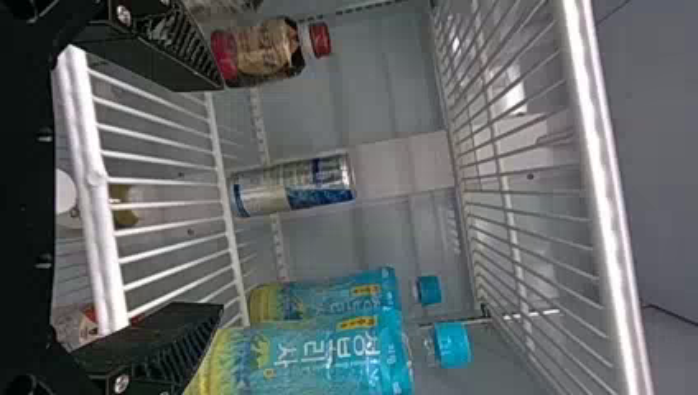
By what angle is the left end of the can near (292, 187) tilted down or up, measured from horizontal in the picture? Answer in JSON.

{"direction": "down", "degrees": 10}

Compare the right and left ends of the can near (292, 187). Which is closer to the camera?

Right

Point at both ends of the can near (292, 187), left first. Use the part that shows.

(230, 197) and (352, 176)

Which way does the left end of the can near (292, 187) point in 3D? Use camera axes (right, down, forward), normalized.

(-0.98, 0.17, 0.10)

